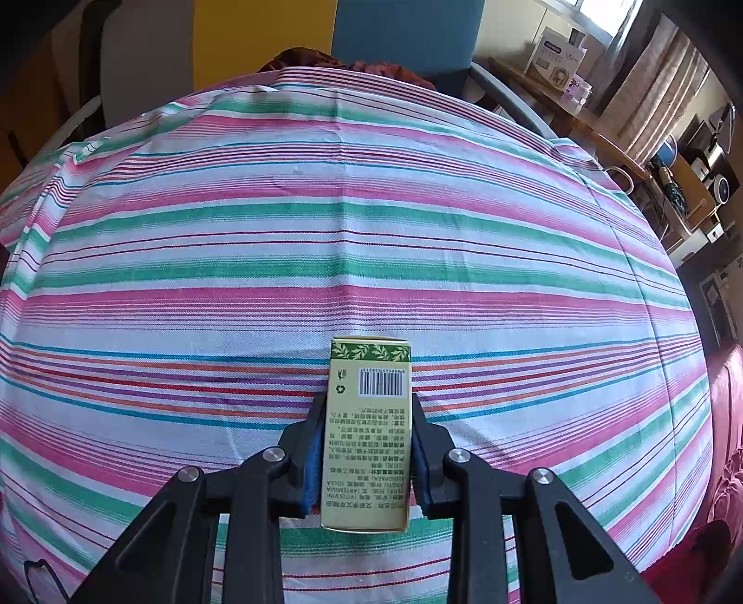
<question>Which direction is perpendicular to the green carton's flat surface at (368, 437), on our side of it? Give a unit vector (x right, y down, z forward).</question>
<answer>(0.04, -0.50, -0.86)</answer>
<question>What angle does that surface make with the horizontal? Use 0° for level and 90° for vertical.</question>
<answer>8°</answer>
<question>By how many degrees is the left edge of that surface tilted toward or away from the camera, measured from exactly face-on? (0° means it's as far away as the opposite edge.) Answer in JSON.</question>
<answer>{"direction": "toward", "degrees": 2}</answer>
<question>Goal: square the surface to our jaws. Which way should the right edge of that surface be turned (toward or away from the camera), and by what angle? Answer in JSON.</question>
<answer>{"turn": "toward", "degrees": 1}</answer>
